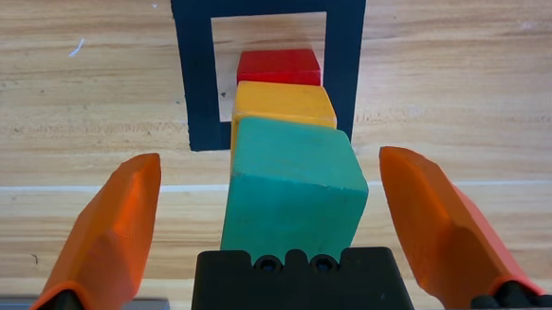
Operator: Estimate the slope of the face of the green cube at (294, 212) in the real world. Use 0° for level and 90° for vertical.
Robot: 7°
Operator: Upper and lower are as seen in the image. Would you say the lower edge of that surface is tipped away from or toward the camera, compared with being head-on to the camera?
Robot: away
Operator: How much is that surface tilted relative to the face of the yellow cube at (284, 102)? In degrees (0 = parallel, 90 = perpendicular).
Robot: 84°
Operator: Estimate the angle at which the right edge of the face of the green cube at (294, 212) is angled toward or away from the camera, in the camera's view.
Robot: away by 6°
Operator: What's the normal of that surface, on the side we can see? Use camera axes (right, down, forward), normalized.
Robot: (0.05, 0.39, -0.92)
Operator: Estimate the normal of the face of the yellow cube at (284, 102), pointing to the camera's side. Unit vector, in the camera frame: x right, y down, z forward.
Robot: (0.14, -0.87, -0.48)
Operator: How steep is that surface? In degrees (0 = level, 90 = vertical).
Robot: 89°
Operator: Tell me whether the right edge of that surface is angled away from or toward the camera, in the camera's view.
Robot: away
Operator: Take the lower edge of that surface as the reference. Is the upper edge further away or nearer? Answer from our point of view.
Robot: further away
